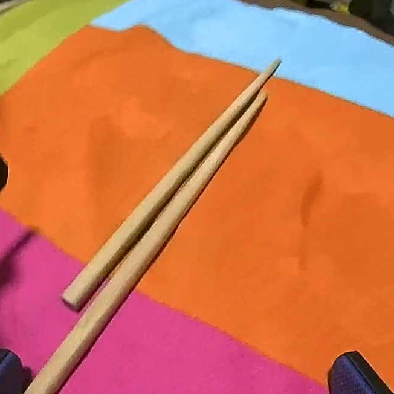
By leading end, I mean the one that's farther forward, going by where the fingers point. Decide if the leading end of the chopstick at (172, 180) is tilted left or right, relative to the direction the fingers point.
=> Right
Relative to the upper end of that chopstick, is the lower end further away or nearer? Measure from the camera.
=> Nearer
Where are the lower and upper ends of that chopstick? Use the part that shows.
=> (68, 306) and (280, 60)
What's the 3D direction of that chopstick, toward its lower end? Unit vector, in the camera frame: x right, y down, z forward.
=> (-0.48, 0.62, -0.62)
